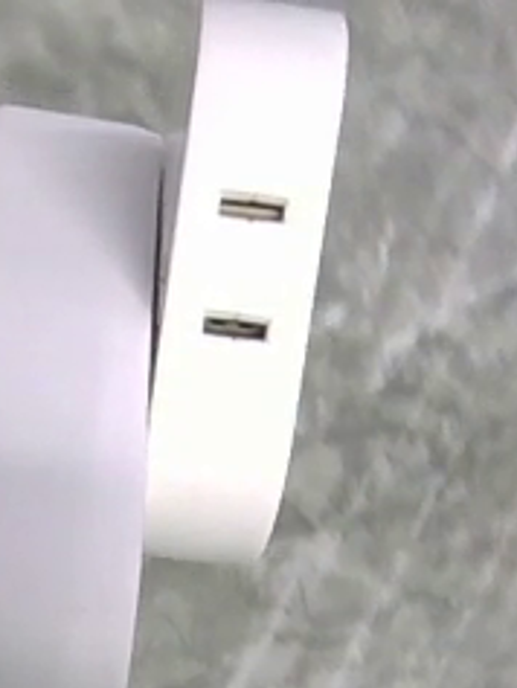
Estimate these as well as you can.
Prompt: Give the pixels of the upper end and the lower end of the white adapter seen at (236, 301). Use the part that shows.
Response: (274, 1) and (202, 560)

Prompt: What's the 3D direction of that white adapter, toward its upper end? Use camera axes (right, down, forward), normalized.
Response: x=0.10, y=-0.98, z=0.16

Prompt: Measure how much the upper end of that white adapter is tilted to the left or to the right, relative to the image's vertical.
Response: Right by 7°.

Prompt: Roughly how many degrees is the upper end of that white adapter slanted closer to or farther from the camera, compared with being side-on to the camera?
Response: Farther by 11°.

